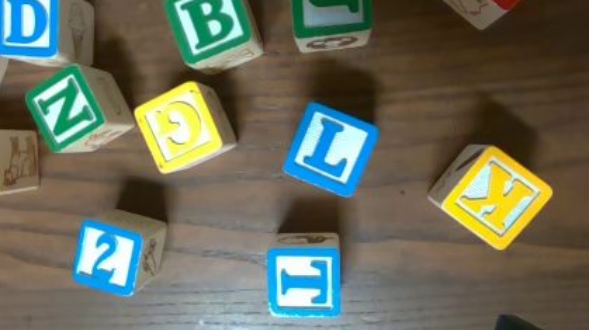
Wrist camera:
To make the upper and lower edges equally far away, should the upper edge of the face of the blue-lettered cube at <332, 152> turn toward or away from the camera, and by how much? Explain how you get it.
Normal (right, down, forward): [-0.09, 0.04, -1.00]
Result: Turn it 1 degree away from the camera
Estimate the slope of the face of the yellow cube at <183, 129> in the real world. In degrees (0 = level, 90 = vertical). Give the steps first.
Normal (right, down, forward): [-0.09, 0.06, -0.99]
Up: [-0.09, 0.05, -0.99]
Result: 0 degrees
